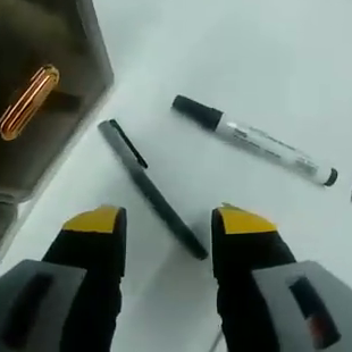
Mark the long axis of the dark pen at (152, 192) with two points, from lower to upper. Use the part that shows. (203, 260) and (105, 120)
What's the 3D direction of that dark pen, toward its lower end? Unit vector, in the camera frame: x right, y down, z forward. x=0.58, y=0.81, z=-0.11
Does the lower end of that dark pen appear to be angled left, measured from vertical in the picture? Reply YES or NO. NO
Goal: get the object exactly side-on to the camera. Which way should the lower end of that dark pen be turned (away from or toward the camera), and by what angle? Turn it away from the camera by 7 degrees.
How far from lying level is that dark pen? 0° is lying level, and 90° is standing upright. 2 degrees.
